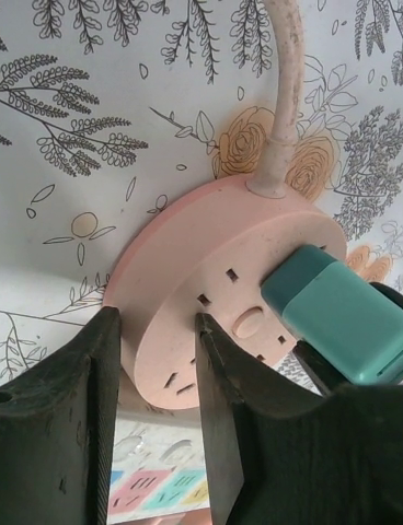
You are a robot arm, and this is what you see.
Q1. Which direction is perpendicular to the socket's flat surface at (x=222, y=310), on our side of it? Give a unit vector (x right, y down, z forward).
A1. (0.52, 0.58, -0.63)

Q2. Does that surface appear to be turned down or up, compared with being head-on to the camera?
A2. Down

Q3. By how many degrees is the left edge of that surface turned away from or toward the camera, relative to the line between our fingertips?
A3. Toward by 27 deg

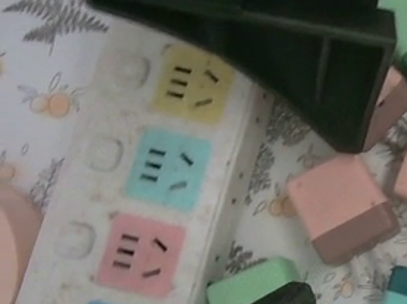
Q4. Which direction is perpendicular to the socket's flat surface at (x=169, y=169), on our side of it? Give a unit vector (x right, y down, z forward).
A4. (-0.36, -0.23, -0.91)

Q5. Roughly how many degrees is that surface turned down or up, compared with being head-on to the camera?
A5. Up by 13 deg

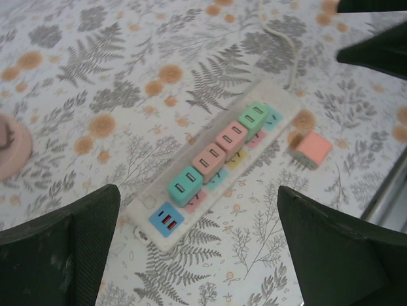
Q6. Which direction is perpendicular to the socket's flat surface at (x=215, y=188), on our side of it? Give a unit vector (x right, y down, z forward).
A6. (0.05, -0.38, -0.92)

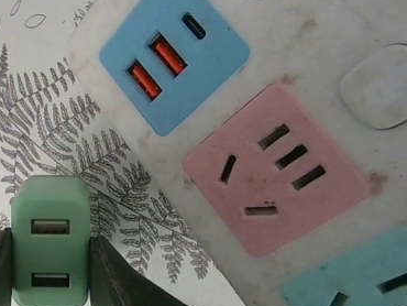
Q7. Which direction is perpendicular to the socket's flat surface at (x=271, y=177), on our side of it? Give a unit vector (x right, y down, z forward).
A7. (-0.39, 0.13, -0.91)

